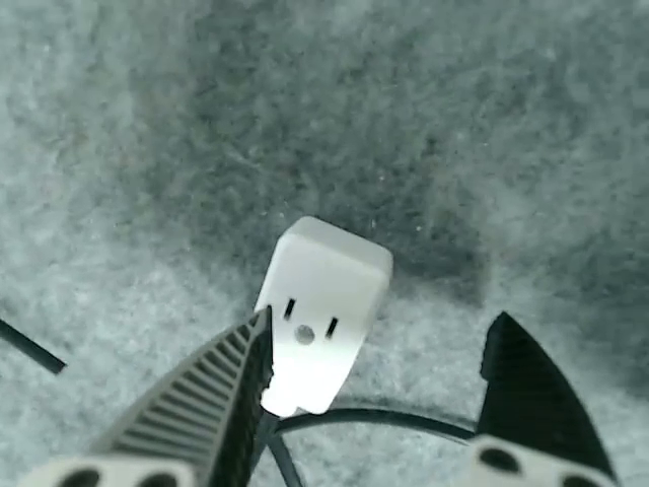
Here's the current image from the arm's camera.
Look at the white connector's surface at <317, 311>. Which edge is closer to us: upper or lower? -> Upper
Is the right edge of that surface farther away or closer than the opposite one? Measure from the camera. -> Closer
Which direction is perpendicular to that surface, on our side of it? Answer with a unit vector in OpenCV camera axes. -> (-0.12, 0.33, -0.94)
